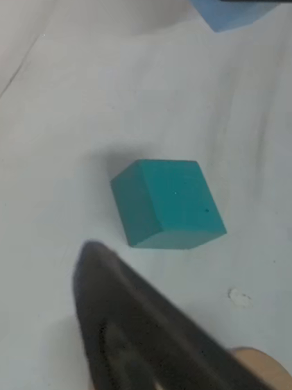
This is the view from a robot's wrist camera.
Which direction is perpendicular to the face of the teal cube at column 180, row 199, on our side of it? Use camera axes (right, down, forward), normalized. (0.46, -0.33, -0.82)
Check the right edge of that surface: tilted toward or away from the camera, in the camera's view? away
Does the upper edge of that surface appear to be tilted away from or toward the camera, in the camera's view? away
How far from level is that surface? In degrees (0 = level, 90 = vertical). 2°
